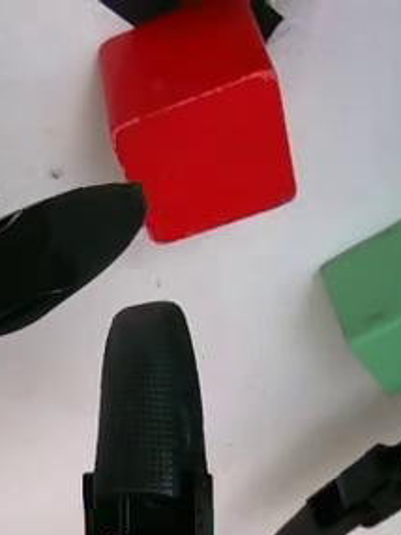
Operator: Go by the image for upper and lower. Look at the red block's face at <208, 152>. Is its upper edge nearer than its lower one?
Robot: Yes.
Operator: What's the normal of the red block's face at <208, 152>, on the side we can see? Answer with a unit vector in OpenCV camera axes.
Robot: (0.13, 0.63, -0.76)
